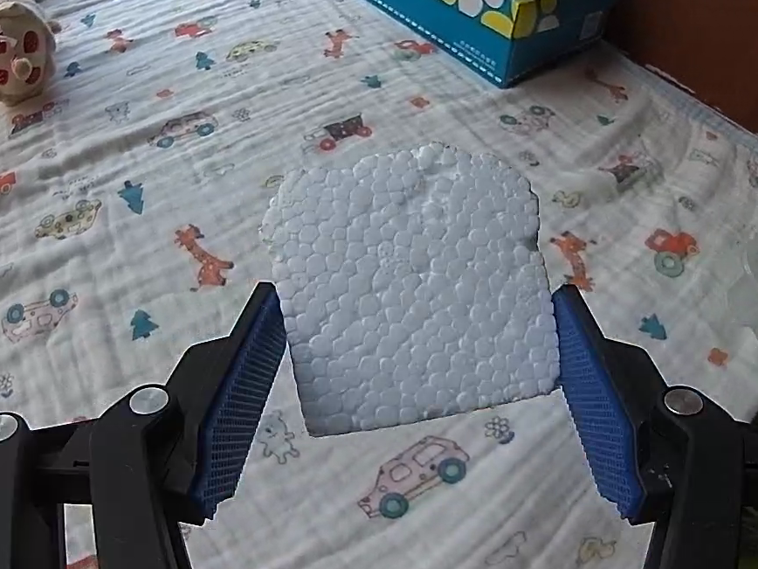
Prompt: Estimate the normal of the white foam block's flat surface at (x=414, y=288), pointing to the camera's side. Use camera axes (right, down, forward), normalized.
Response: [0.01, -0.23, -0.97]

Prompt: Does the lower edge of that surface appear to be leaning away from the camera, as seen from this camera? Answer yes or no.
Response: No

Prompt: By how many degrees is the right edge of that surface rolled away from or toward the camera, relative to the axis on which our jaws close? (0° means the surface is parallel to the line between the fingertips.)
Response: Away from the camera by 4 degrees

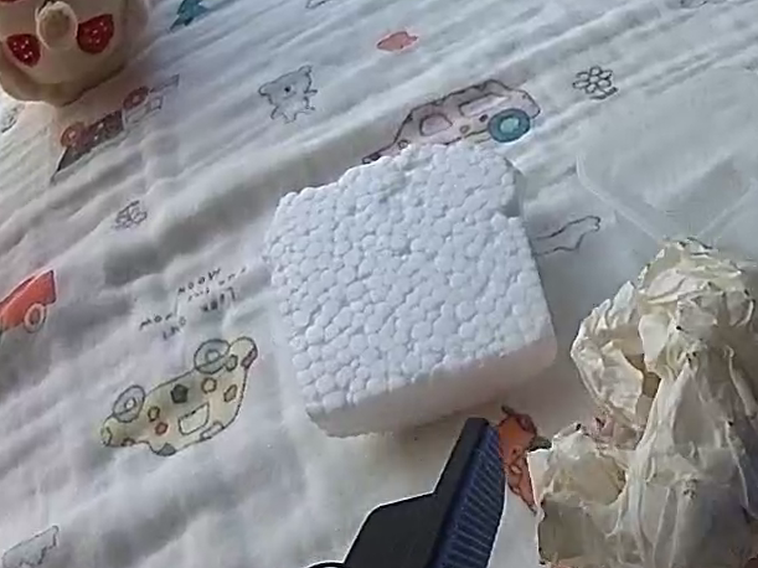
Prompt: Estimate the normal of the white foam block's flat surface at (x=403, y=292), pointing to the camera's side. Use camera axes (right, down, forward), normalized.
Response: [-0.27, -0.49, -0.83]

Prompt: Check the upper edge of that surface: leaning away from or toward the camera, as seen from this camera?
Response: Away from the camera

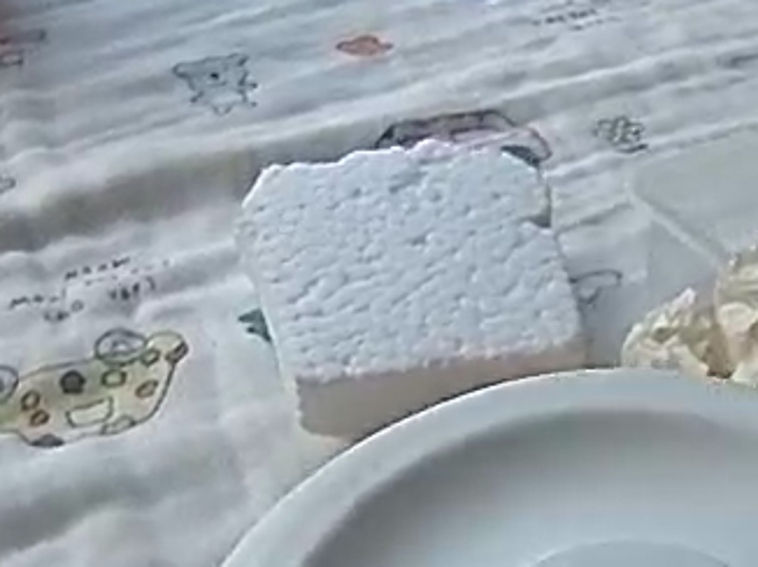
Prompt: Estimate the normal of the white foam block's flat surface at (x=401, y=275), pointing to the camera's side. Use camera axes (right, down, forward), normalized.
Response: [0.03, -0.69, -0.72]

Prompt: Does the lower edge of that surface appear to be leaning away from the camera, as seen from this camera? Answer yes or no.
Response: No

